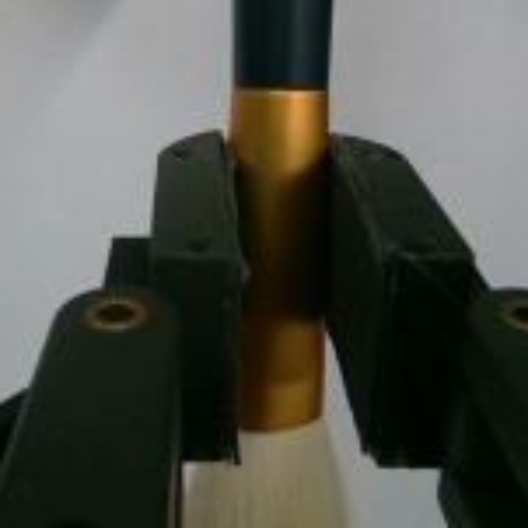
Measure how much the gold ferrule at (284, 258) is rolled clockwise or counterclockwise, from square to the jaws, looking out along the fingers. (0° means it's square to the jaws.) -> 0°
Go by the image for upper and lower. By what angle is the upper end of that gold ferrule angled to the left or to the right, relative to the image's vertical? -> 1° to the right
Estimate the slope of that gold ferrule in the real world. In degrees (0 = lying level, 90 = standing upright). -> 38°
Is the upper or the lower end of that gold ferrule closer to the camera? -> The upper end
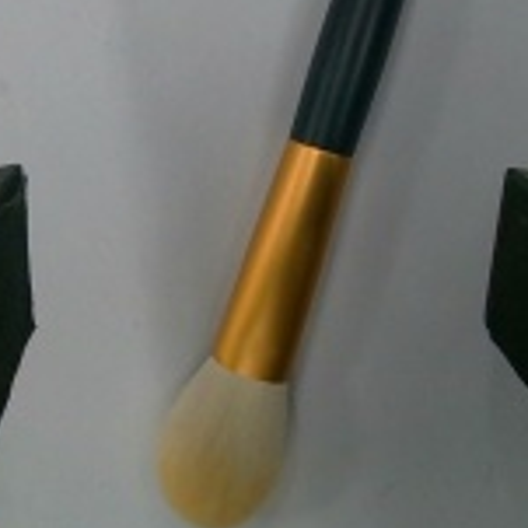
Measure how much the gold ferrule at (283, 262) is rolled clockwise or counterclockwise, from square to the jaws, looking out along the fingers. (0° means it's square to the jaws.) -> 18° clockwise
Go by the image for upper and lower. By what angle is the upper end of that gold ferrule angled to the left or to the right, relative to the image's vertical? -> 20° to the right
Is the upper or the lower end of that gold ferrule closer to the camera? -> The upper end
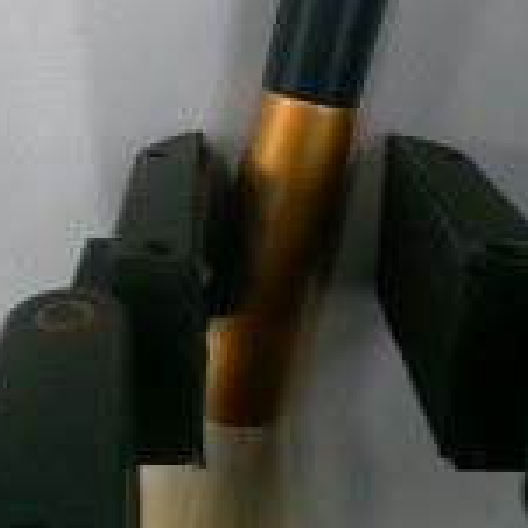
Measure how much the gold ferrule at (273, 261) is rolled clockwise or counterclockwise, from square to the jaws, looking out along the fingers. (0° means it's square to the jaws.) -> 11° clockwise
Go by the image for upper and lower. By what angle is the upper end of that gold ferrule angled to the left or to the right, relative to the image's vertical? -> 12° to the right
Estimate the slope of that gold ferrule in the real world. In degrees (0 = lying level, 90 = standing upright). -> 6°
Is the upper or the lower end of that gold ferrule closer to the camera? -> The upper end
